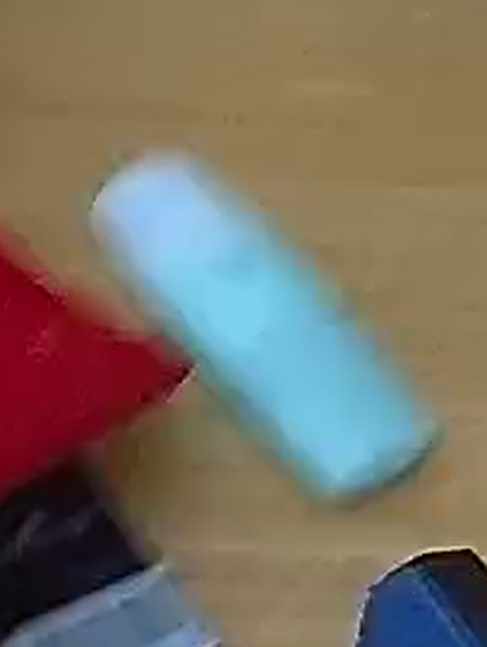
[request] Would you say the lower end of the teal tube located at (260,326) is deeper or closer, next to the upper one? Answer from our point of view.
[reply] closer
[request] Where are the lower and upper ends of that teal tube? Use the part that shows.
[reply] (397,486) and (119,168)
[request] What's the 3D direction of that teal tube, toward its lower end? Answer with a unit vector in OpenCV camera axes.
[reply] [0.57, 0.65, -0.51]
